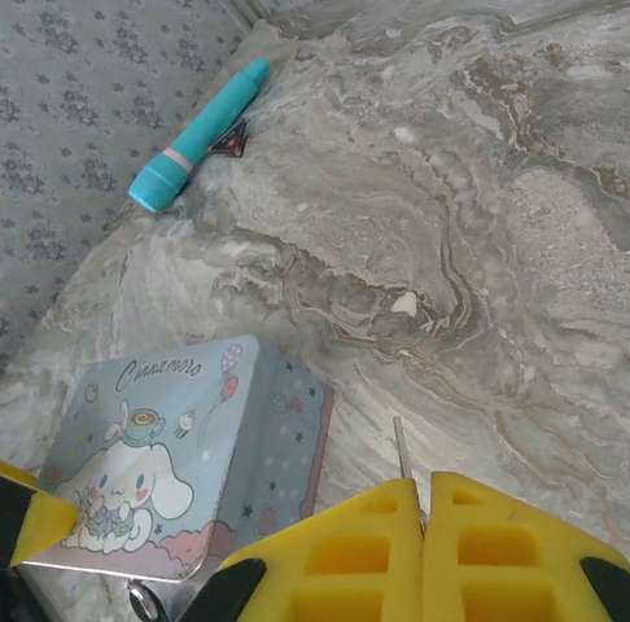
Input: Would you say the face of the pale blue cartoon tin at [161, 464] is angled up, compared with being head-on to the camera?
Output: Yep
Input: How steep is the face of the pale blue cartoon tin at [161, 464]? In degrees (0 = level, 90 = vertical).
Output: 1 deg
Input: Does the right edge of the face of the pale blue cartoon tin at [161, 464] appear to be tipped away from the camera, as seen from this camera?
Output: Nope
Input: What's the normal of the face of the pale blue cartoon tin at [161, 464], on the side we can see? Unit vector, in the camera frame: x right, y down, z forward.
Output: x=-0.60, y=-0.47, z=-0.65
